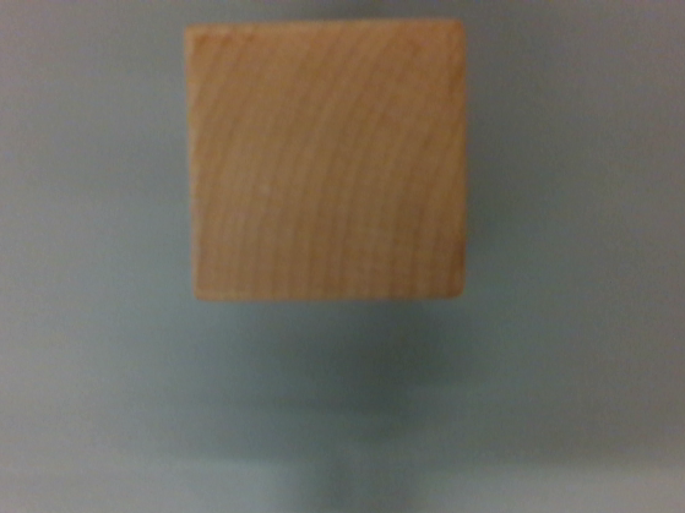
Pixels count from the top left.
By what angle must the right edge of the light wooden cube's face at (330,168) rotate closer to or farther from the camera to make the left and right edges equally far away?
Turn it 1° closer to the camera.
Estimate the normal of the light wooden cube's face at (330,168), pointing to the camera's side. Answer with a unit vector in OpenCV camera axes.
[0.03, 0.01, -1.00]
